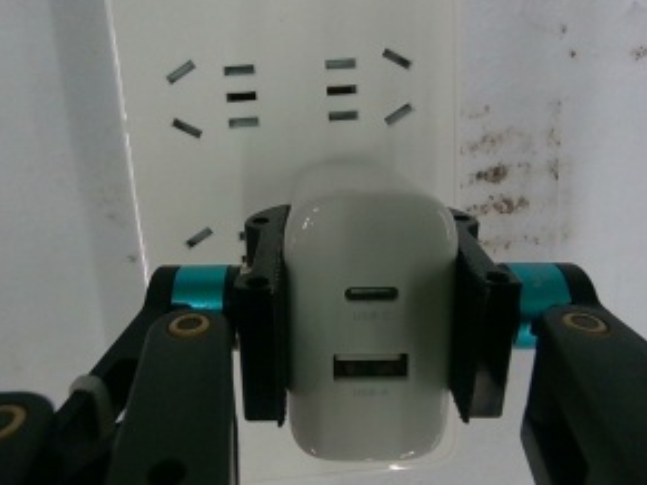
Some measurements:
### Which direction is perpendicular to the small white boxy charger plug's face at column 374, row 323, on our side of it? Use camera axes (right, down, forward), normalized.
(0.06, 0.27, -0.96)

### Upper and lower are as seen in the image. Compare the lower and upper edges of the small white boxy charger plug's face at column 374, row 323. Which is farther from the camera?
The lower edge.

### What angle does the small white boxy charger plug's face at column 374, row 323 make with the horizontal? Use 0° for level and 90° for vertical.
3 degrees.

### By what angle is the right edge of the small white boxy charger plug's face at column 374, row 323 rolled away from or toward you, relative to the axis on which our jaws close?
Away from me by 1 degree.

